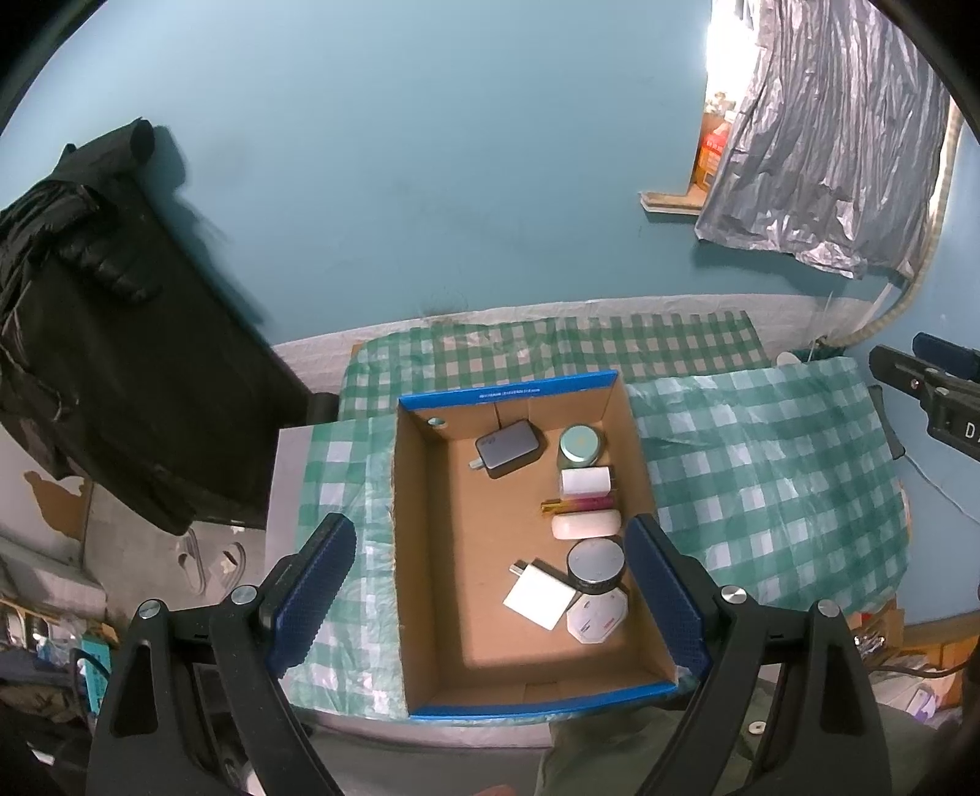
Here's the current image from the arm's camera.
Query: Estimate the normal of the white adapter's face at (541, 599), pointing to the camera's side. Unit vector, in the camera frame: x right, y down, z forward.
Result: x=-0.12, y=-0.49, z=-0.86
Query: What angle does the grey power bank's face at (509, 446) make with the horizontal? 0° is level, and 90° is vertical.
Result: 1 degree.
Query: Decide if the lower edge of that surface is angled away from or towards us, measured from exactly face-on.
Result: Towards.
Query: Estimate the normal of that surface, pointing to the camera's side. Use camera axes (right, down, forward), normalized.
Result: x=-0.10, y=-0.48, z=-0.87
